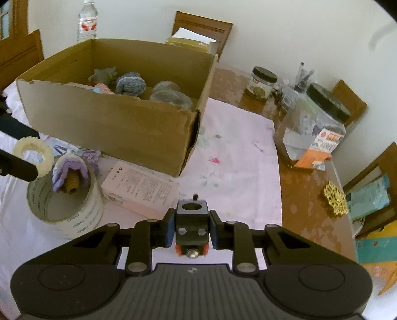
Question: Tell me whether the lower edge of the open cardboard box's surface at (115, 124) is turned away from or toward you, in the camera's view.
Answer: away from me

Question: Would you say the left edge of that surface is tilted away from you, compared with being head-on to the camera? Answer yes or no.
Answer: yes

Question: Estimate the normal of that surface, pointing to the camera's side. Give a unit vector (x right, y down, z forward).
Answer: (-0.19, 0.74, -0.64)

